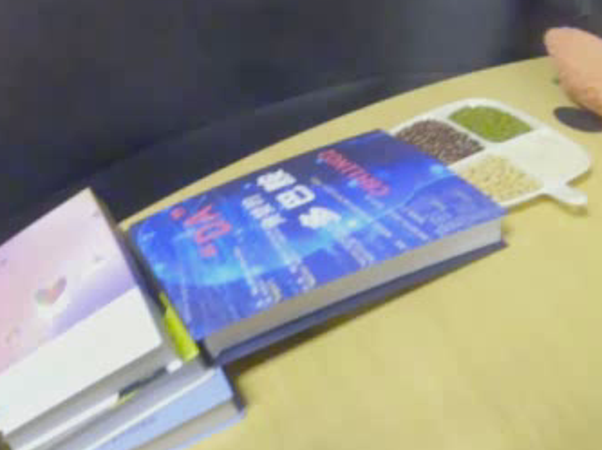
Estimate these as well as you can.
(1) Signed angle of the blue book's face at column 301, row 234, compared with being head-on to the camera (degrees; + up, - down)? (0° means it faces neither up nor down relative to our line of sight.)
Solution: 51
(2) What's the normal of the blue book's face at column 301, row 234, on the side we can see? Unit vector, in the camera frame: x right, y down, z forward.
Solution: (-0.20, -0.78, -0.60)
